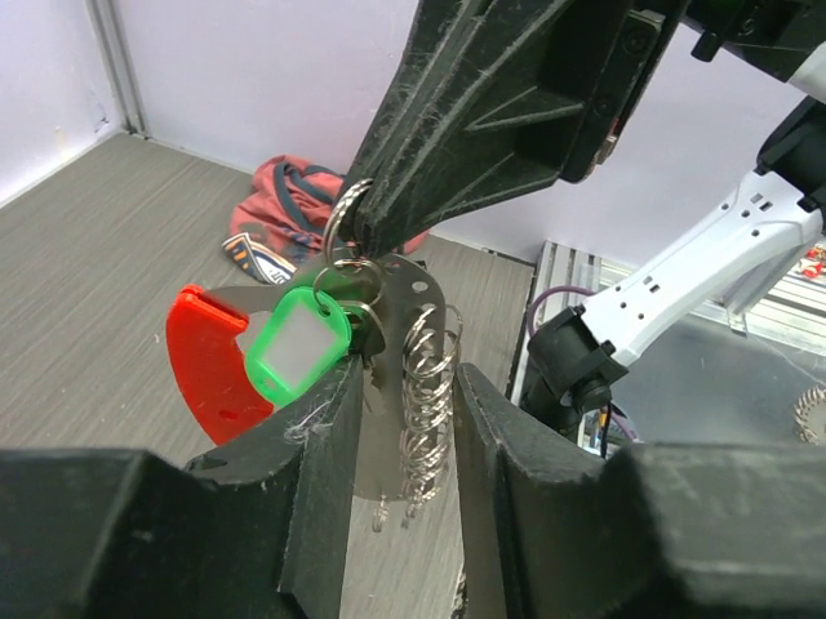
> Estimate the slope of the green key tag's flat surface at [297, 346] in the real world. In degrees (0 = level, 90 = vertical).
68°
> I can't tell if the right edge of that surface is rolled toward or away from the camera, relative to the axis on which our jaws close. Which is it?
toward
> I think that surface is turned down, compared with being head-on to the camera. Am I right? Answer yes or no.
yes
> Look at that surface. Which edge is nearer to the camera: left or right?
right
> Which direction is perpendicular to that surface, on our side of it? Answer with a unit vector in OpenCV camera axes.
(-0.22, 0.38, -0.90)
